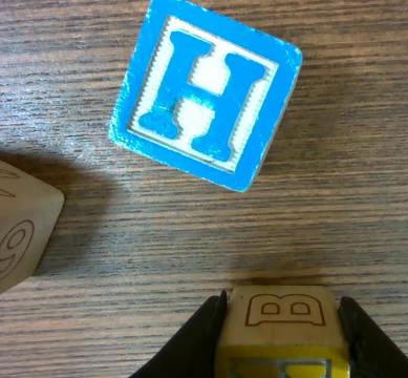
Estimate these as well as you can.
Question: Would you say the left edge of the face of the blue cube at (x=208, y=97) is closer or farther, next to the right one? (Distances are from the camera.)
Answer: Farther

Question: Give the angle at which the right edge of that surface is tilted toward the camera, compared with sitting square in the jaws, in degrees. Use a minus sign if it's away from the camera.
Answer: 0

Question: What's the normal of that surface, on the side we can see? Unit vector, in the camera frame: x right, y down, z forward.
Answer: [-0.23, 0.13, -0.96]

